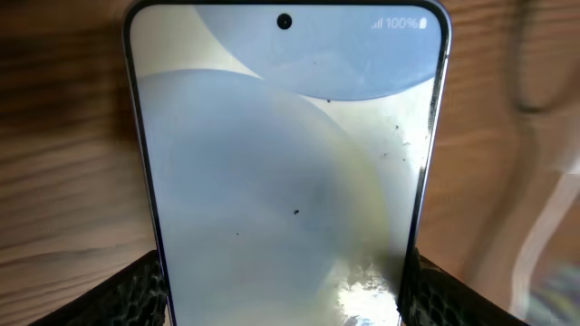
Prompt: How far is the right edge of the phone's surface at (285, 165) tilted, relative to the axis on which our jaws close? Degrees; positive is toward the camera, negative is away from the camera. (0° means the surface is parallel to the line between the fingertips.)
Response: 1

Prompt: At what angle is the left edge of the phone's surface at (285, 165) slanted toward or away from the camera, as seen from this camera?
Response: away by 2 degrees

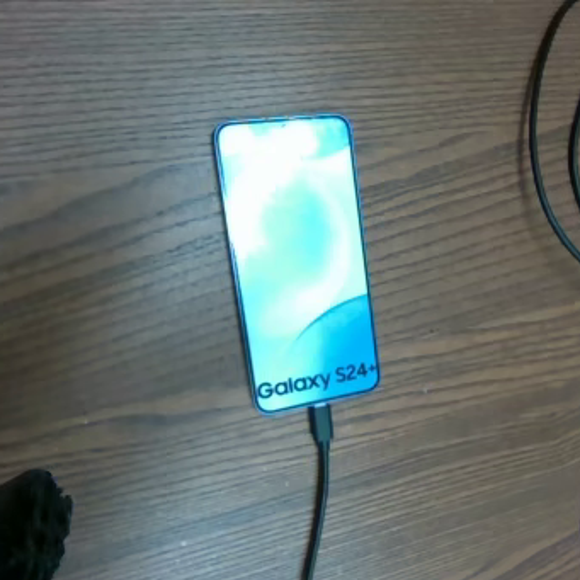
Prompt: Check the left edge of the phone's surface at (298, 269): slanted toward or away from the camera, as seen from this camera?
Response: toward

